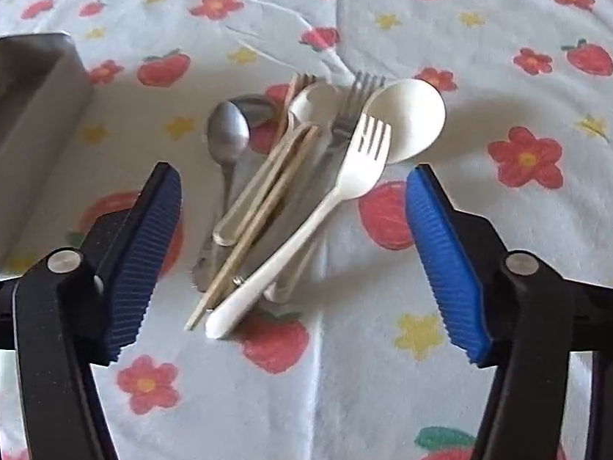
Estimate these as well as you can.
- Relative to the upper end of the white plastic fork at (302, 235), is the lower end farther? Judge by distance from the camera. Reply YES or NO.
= NO
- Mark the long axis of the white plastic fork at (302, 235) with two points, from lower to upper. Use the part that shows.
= (206, 335) and (393, 129)
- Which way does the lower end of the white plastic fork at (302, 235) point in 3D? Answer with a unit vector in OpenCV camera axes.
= [-0.65, 0.74, -0.17]
